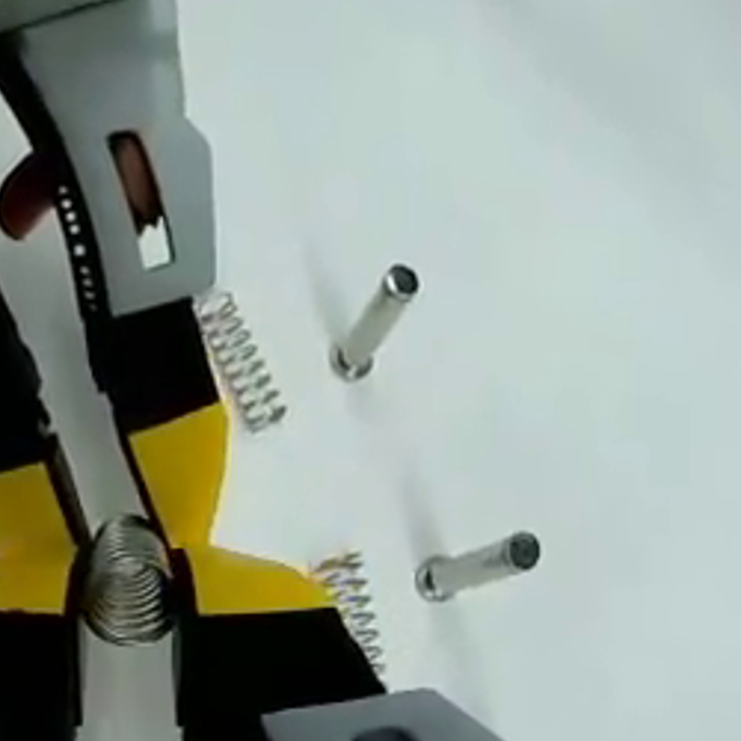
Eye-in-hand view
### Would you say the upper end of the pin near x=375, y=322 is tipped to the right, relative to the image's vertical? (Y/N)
Y

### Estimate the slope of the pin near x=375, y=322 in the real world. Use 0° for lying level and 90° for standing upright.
88°.

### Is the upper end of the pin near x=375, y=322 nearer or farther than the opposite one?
Nearer.

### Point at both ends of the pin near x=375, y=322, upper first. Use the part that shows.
x=411, y=268 and x=338, y=375

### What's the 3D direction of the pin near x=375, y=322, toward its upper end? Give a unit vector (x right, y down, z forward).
x=0.33, y=-0.40, z=-0.86

